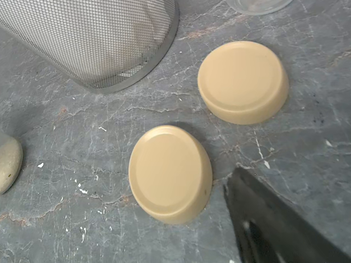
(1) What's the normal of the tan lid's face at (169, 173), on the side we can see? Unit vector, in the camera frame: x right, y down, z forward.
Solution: [-0.39, -0.32, -0.86]
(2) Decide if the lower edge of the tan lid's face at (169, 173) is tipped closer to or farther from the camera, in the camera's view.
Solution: Closer.
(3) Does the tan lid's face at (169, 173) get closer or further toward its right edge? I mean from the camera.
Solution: Closer.
